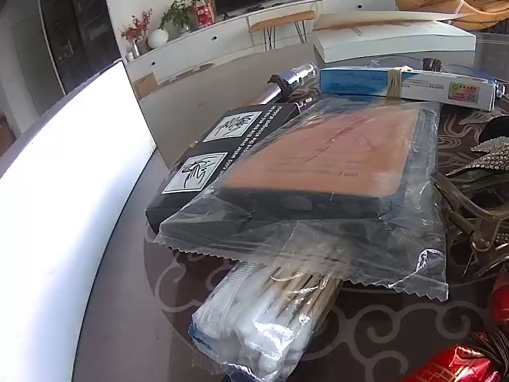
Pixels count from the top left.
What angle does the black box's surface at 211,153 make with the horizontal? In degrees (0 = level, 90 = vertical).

1 deg

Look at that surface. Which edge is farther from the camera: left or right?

Left

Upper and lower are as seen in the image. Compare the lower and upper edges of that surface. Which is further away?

Upper

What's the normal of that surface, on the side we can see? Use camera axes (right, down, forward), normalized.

(-0.33, -0.75, -0.57)

